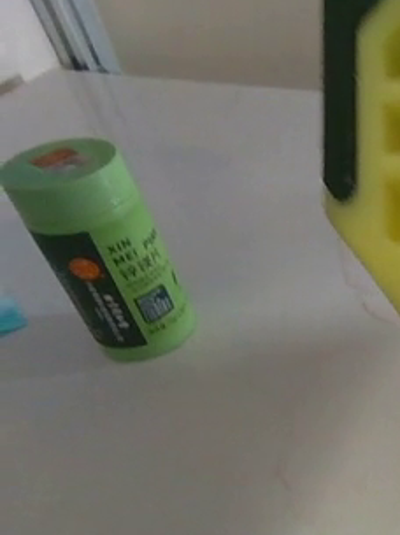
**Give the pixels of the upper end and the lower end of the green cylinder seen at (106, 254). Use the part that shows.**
(50, 142) and (156, 356)

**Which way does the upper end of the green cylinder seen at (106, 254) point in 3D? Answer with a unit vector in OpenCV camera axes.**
(-0.28, -0.82, -0.50)

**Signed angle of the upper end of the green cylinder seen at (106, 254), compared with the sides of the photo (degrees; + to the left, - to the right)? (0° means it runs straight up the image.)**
27

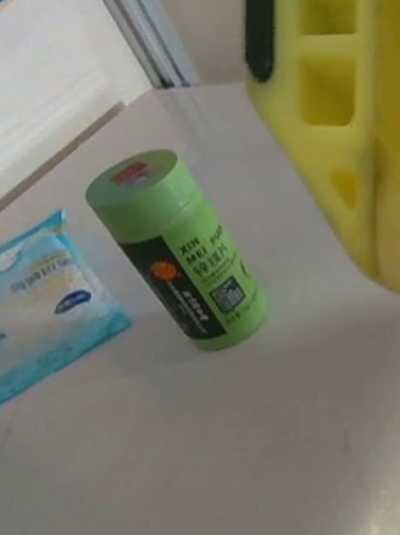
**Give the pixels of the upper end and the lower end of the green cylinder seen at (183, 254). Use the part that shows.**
(125, 159) and (238, 342)

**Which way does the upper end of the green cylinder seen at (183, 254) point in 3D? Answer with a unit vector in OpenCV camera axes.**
(-0.43, -0.77, -0.47)

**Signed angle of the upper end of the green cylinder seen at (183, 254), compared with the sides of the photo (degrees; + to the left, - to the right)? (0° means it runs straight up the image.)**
32

